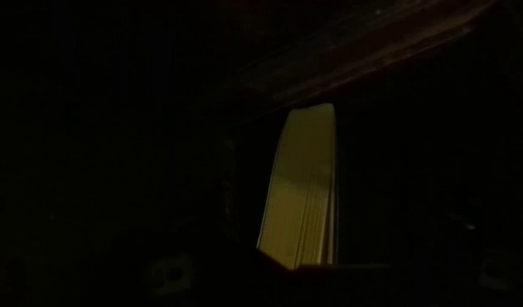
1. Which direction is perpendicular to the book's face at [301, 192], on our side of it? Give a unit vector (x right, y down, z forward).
[-0.30, -0.27, -0.91]
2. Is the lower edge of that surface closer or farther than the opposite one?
Closer.
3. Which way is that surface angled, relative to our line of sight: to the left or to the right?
Left.
